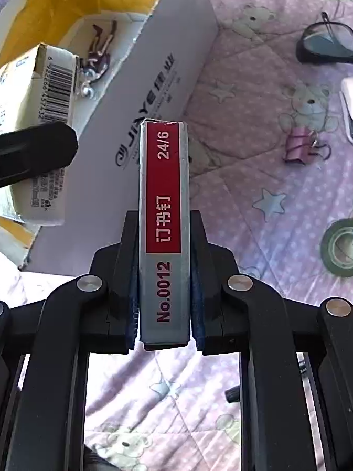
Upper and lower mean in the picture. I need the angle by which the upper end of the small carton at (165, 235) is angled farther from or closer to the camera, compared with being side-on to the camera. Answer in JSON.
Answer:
{"direction": "farther", "degrees": 5}
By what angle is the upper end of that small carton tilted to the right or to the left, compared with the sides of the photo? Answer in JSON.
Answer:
{"direction": "right", "degrees": 1}
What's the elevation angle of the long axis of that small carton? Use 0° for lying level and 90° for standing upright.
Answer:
4°.
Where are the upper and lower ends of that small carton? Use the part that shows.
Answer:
(166, 120) and (163, 349)
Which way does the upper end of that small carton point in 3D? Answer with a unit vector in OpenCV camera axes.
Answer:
x=0.00, y=-1.00, z=0.07
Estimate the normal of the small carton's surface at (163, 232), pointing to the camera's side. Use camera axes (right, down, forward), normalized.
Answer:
x=0.09, y=-0.07, z=-0.99
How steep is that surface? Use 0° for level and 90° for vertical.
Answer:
23°.
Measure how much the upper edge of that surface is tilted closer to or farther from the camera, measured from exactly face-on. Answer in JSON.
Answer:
{"direction": "farther", "degrees": 5}
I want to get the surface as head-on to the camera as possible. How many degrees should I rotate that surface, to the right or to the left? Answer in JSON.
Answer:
{"turn": "left", "degrees": 3}
